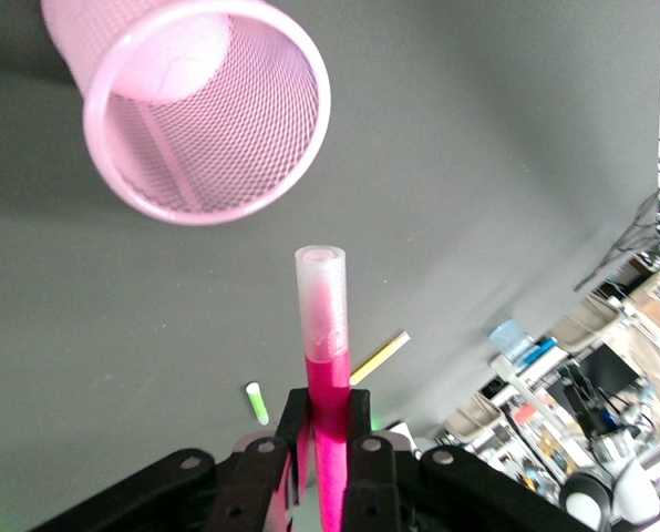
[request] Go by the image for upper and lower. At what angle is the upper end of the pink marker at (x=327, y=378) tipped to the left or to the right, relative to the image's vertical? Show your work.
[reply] Ends: upper (x=321, y=246); lower (x=335, y=531)
Result: to the left by 3 degrees
